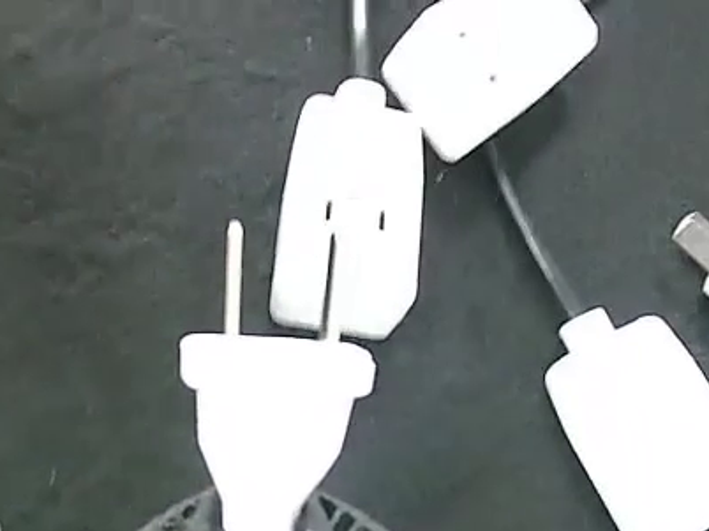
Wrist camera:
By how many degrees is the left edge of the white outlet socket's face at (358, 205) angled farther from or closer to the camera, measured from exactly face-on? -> closer by 15°
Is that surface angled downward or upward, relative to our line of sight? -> up
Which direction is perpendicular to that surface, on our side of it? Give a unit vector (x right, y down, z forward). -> (0.22, -0.42, -0.88)
